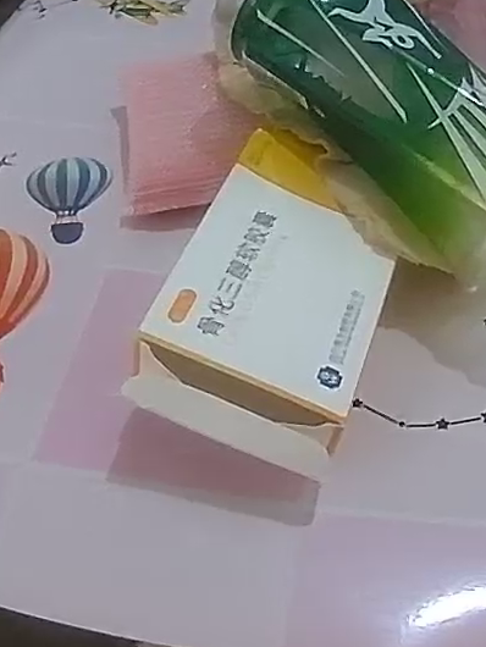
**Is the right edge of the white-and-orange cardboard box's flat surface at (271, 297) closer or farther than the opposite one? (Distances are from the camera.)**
Farther

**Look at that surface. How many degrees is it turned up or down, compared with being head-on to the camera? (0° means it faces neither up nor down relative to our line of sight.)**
Up by 37 degrees

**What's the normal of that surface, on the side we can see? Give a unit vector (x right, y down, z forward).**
(0.27, -0.55, -0.79)

